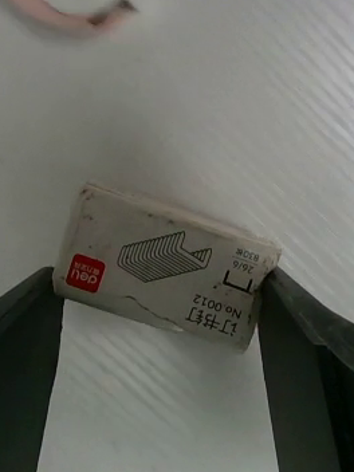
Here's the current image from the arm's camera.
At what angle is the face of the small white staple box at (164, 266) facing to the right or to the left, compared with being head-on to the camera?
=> 1 degree left
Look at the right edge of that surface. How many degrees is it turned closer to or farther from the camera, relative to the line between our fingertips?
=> 1 degree farther
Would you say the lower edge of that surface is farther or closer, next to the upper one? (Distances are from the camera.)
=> farther
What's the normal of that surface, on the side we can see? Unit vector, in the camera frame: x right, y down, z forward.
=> [0.00, 0.13, -0.99]
